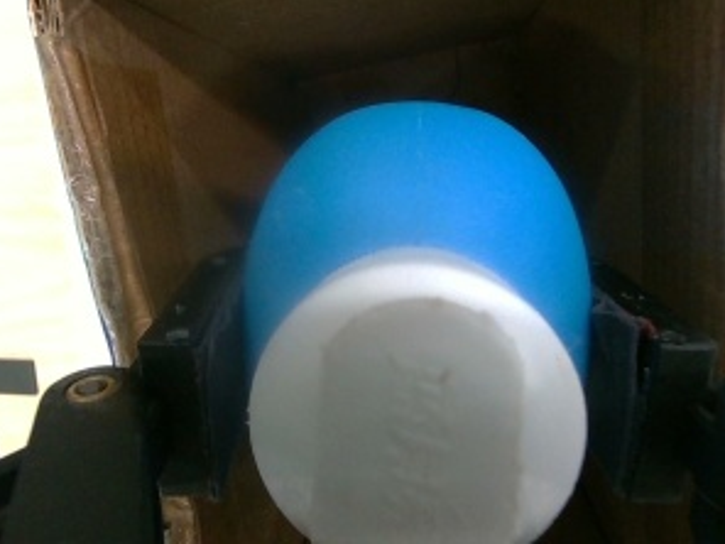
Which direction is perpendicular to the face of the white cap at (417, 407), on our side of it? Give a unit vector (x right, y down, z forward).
x=-0.07, y=0.17, z=-0.98

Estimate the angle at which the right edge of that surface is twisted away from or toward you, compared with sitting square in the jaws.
toward by 6°

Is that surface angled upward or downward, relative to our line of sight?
down

